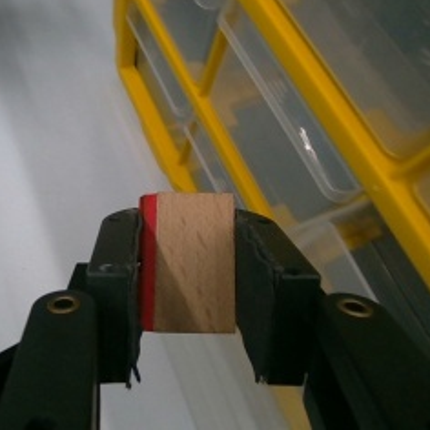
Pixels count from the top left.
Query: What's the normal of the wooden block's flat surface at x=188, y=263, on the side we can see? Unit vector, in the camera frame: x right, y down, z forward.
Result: [0.12, -0.21, -0.97]
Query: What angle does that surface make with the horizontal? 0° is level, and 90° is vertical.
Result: 12 degrees.
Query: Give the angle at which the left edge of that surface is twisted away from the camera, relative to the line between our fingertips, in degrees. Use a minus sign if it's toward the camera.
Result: 3
